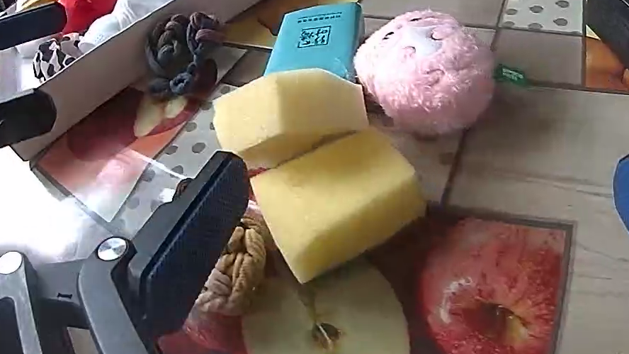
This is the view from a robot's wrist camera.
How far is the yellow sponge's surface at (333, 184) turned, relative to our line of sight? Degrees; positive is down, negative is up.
-39
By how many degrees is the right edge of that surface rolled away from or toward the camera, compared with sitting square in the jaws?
toward the camera by 4 degrees
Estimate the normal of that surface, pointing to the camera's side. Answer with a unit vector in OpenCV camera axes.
(-0.23, -0.63, -0.74)
